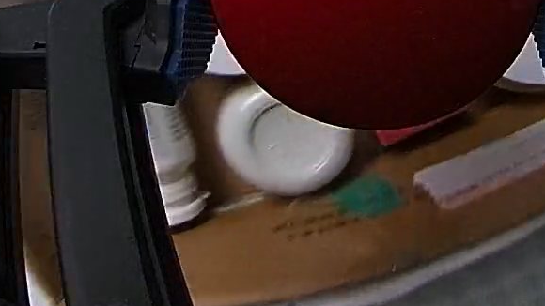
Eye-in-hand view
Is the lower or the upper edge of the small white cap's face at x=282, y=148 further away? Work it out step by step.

Normal (right, down, forward): x=0.04, y=0.26, z=-0.97
Result: The lower edge.

